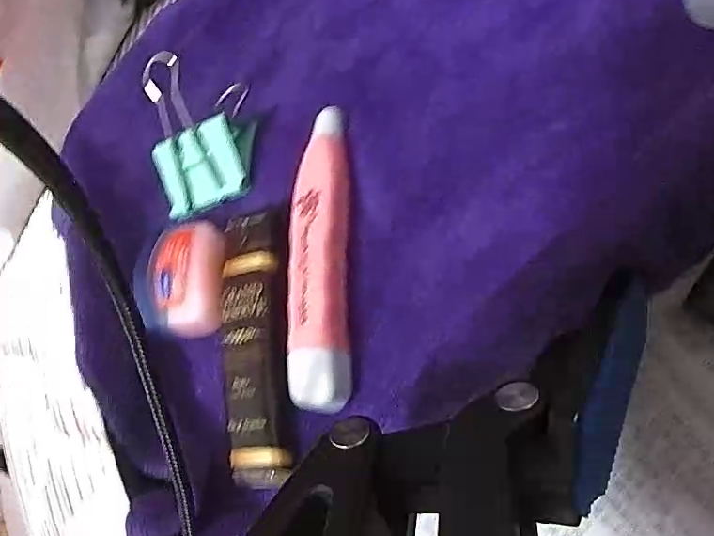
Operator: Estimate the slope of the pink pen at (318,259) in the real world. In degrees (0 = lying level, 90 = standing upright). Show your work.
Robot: Ends: upper (331,107); lower (324,412)
Axis, lower to upper (right, down, forward): (0.02, -0.93, 0.37)
Up: (-0.53, -0.32, -0.79)
Result: 1°
